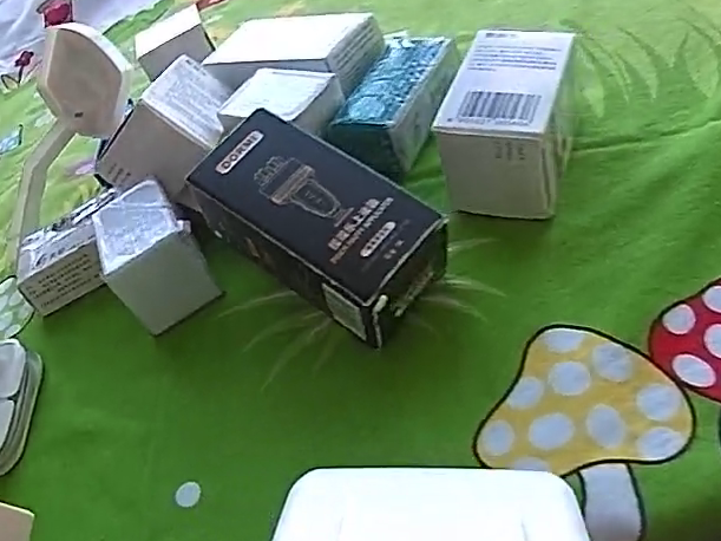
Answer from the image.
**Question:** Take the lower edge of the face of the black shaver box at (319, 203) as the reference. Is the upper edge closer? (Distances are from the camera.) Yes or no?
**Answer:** No

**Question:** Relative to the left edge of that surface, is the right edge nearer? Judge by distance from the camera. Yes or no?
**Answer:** Yes

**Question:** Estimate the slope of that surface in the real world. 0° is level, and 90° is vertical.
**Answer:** 19°

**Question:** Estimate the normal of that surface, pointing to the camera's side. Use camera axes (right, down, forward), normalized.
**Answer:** x=-0.12, y=-0.46, z=-0.88

